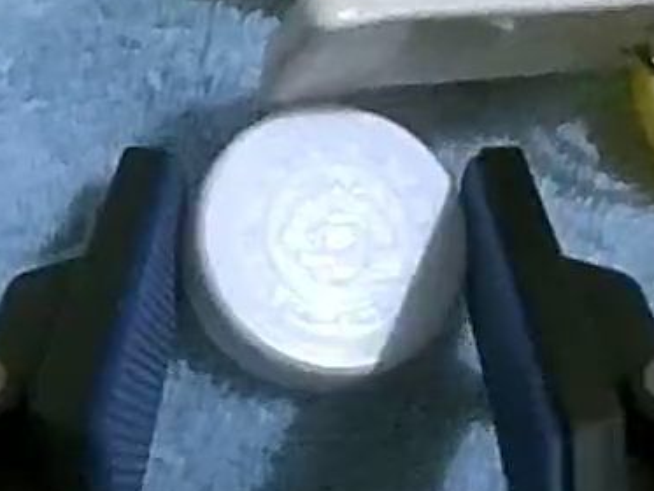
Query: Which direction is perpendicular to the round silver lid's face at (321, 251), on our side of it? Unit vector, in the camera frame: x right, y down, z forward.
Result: [0.20, -0.17, -0.97]
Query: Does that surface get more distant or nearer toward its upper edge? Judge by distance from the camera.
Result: More distant.
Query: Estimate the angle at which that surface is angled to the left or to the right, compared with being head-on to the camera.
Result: Right by 11°.
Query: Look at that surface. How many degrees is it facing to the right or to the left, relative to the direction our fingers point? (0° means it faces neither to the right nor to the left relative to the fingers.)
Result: Right by 14°.
